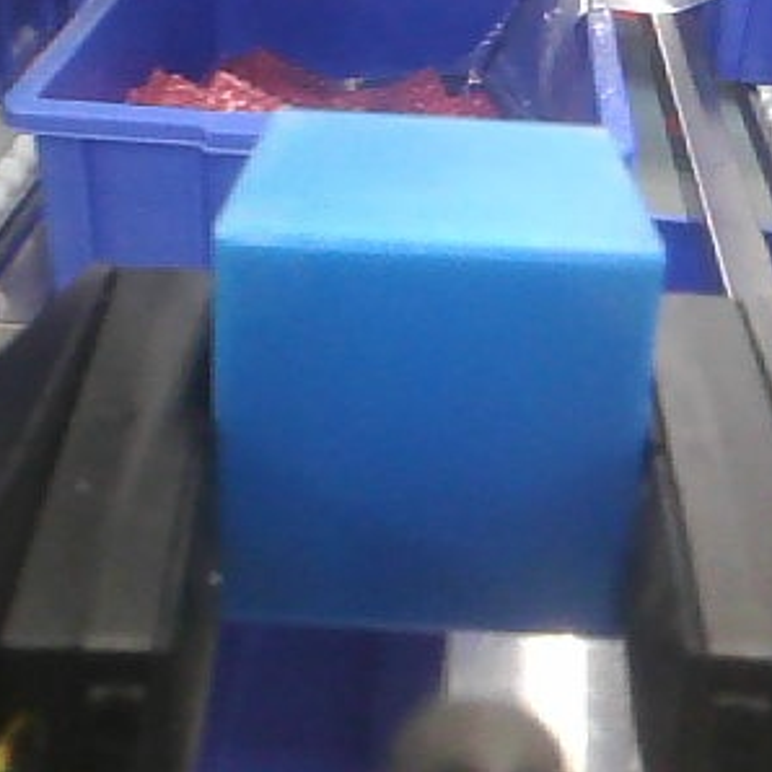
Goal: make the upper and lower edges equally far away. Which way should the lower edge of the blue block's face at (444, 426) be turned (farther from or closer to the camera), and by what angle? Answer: turn it closer to the camera by 41 deg
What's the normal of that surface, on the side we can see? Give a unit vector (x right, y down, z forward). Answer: [-0.05, 0.63, -0.77]
